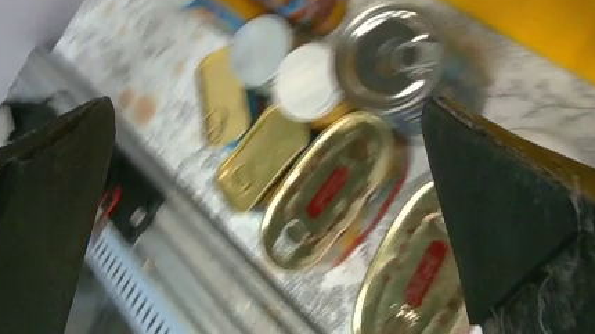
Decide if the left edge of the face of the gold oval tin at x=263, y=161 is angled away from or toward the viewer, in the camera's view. Away.
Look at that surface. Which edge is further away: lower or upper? Upper.
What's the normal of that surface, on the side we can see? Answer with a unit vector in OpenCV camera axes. (-0.53, -0.19, -0.82)
